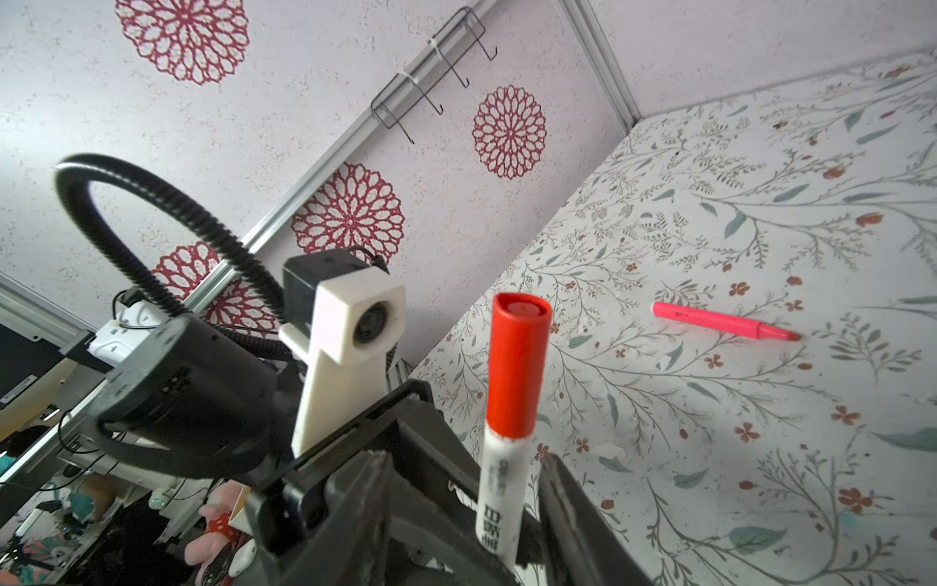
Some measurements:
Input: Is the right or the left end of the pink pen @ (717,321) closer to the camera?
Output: Right
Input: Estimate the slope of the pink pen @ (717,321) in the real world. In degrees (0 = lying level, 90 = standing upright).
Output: 1°
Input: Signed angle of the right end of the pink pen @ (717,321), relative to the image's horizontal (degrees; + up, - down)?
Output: -12
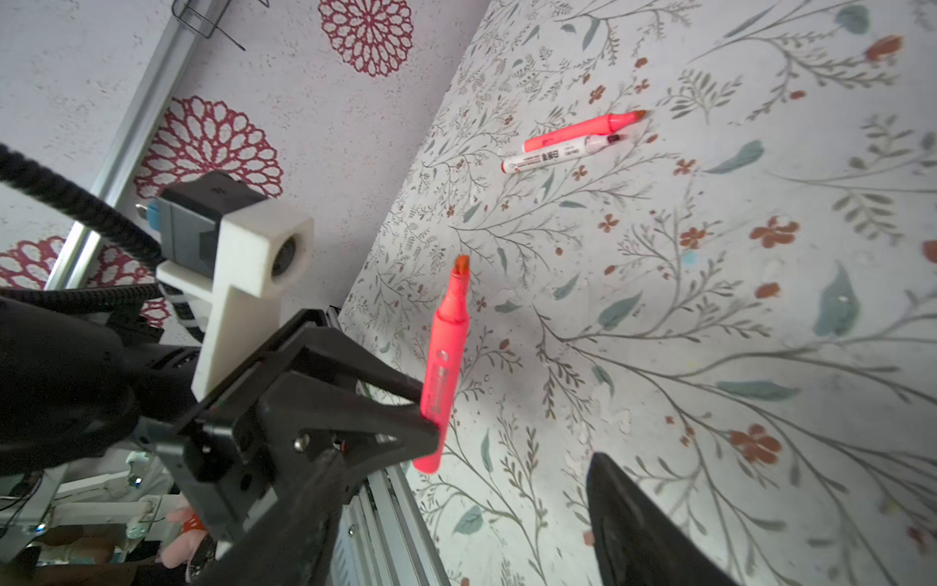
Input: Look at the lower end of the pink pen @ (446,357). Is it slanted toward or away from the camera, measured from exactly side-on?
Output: Away
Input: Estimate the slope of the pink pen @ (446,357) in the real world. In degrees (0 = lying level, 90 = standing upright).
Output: 28°
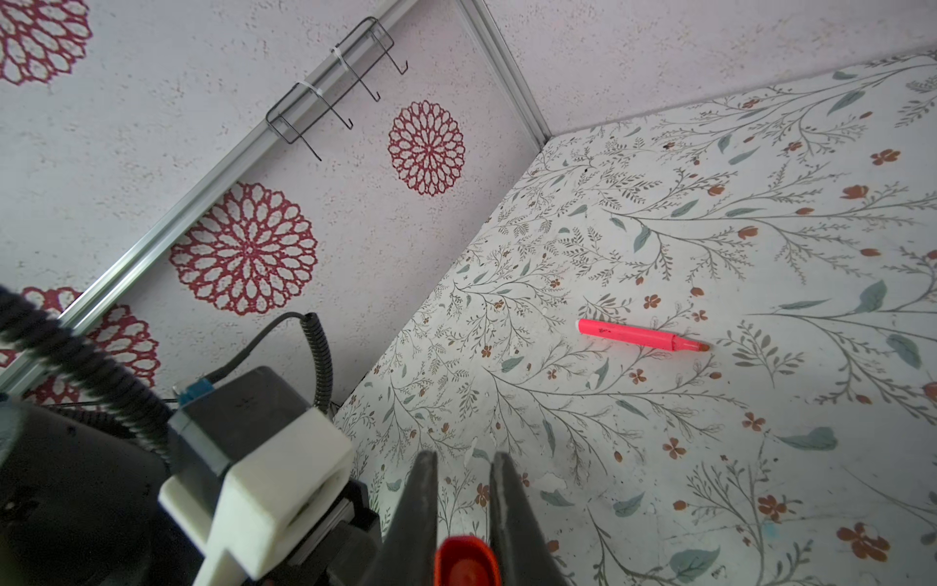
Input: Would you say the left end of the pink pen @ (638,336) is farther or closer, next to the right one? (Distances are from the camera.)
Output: Farther
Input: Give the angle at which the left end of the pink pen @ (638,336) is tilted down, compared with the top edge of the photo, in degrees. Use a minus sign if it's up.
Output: -11
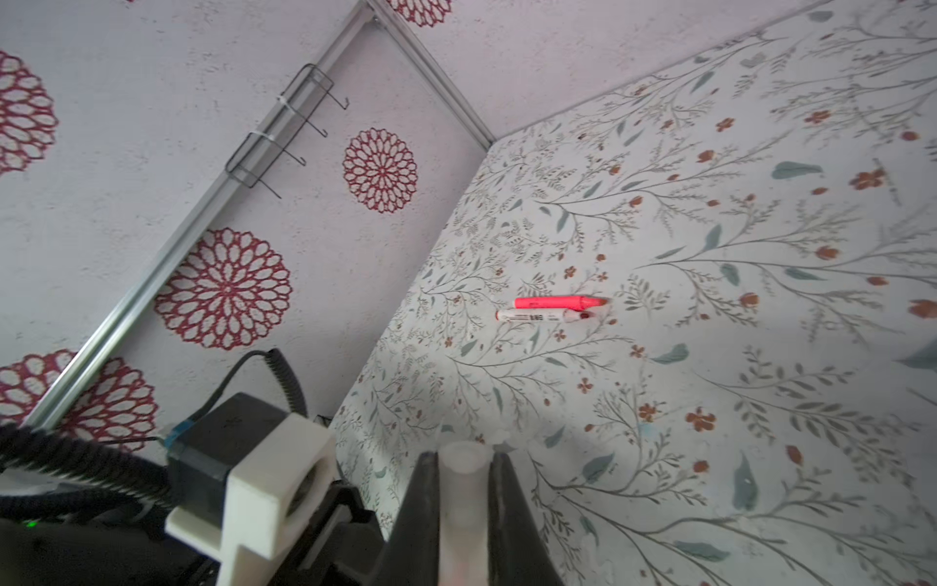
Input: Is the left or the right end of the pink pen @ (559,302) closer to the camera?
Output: Right
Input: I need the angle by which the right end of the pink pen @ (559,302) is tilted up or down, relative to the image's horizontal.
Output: 1° up
